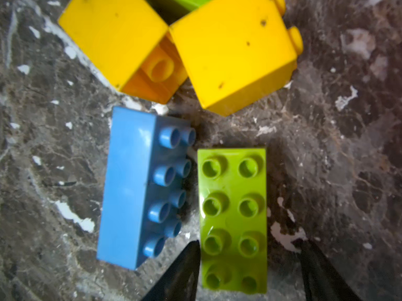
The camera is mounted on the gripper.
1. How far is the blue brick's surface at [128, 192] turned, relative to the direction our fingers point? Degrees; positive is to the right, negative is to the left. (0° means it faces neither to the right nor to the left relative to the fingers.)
-8
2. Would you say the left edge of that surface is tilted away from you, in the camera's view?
yes
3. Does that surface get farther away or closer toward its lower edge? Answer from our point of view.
farther away
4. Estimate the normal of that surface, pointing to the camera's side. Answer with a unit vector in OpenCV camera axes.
[-0.38, 0.08, -0.92]
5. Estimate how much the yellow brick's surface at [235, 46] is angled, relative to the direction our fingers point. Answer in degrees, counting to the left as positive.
8
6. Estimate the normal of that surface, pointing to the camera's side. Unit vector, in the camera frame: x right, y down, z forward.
[-0.38, 0.08, -0.92]
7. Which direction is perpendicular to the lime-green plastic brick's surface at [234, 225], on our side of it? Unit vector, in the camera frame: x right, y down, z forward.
[-0.37, 0.05, -0.93]
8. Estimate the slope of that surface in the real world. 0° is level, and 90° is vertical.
2 degrees
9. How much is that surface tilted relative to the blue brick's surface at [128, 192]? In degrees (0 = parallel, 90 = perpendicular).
2 degrees
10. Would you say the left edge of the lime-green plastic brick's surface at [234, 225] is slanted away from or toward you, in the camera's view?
away from me
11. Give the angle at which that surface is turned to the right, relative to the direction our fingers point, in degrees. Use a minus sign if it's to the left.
-8
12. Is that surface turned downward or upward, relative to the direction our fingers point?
upward
